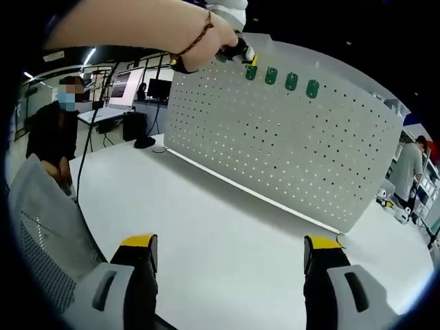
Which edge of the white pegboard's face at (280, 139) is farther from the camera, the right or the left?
Left
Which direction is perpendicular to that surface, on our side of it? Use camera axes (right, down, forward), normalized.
x=-0.53, y=0.28, z=-0.80
